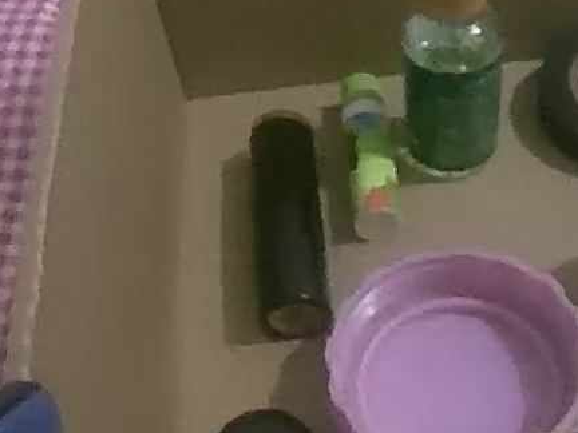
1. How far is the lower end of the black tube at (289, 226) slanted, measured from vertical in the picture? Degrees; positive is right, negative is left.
2
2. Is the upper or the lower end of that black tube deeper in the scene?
Upper
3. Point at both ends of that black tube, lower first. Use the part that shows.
(294, 341) and (285, 112)
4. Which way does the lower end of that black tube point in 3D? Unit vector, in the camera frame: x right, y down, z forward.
x=0.03, y=0.77, z=-0.64
